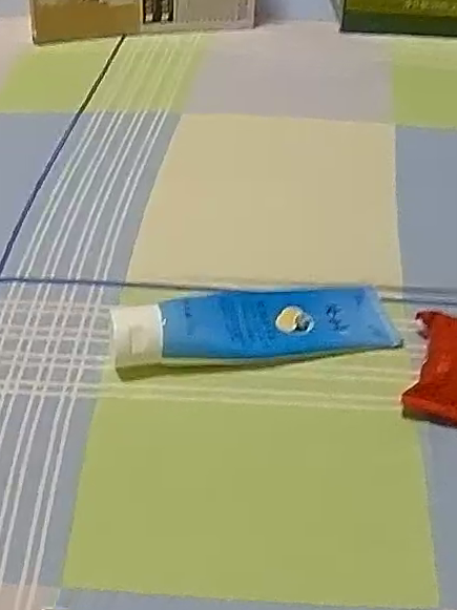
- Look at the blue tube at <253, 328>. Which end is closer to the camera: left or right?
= left
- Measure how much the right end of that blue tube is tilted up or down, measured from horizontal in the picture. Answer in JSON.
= {"direction": "up", "degrees": 5}
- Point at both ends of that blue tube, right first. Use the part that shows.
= <400, 317> and <108, 342>
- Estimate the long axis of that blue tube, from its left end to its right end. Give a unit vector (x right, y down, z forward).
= [0.94, -0.07, 0.34]
